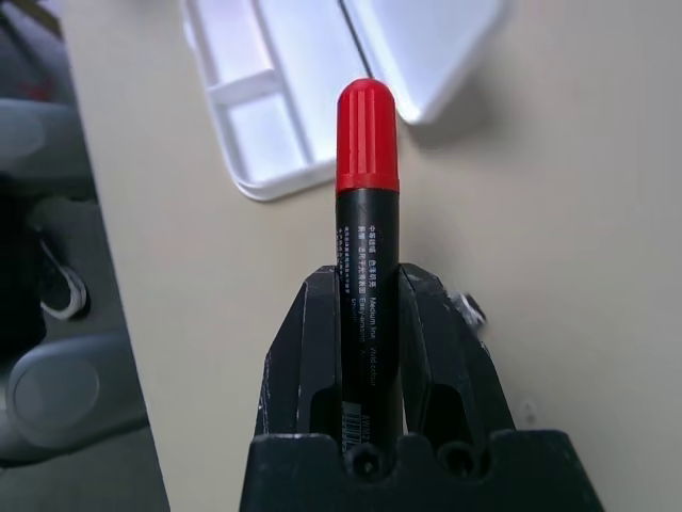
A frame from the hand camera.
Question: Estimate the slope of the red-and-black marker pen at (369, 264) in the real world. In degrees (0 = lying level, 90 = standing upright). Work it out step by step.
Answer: Ends: lower (373, 452); upper (363, 79)
Axis, upper to lower (right, down, forward): (0.02, 1.00, -0.05)
Up: (-0.05, -0.23, -0.97)
Result: 11°

